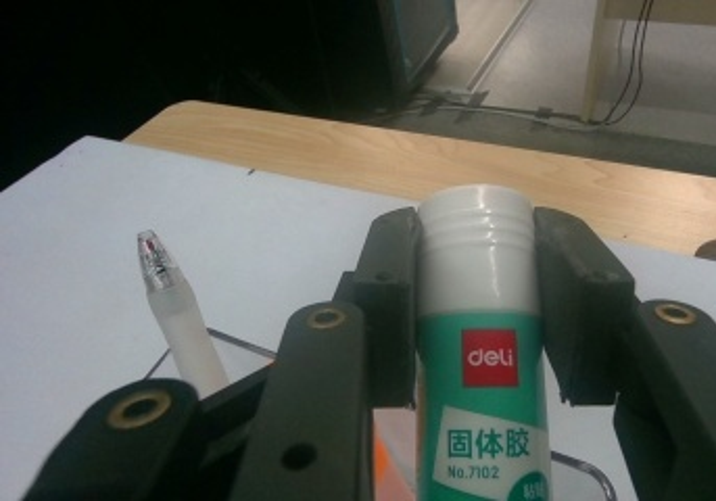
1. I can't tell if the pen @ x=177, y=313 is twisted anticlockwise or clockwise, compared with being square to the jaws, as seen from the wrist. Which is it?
Anticlockwise
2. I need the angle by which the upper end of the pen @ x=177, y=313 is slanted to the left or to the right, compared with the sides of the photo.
To the left by 23°
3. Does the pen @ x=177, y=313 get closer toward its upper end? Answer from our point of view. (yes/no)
Yes
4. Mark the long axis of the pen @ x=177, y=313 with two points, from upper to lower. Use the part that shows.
x=142, y=232 and x=211, y=392
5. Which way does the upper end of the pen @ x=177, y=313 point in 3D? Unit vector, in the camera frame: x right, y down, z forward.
(-0.26, -0.93, -0.25)
